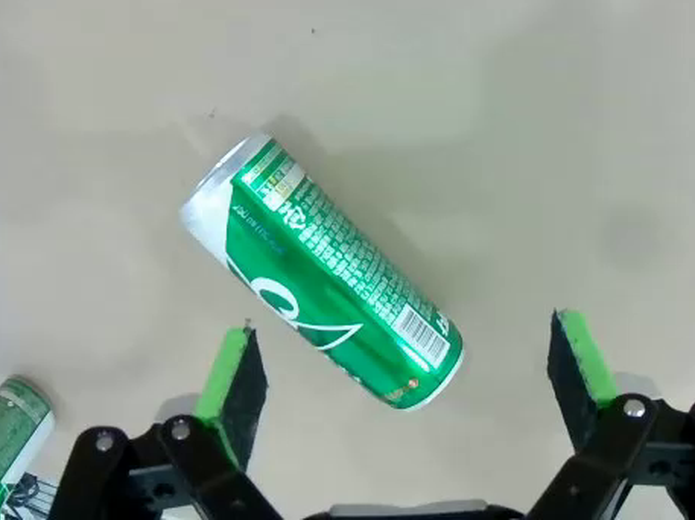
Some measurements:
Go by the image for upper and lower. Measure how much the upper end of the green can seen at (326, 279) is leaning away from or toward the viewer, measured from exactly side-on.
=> 18° toward the viewer
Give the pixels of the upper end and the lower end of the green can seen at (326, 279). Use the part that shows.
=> (217, 163) and (441, 389)
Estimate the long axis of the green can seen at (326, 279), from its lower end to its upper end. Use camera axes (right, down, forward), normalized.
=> [-0.67, -0.69, -0.28]
